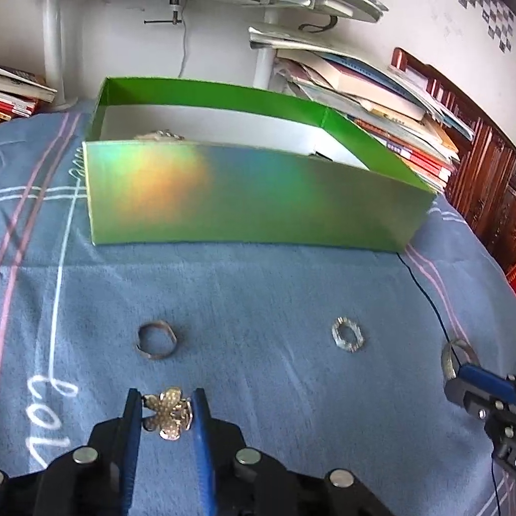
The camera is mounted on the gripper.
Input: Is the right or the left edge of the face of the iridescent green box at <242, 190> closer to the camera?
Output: Left
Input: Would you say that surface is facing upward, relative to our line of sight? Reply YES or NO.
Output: NO
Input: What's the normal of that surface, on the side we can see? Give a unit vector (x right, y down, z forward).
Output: (0.29, 0.71, -0.64)
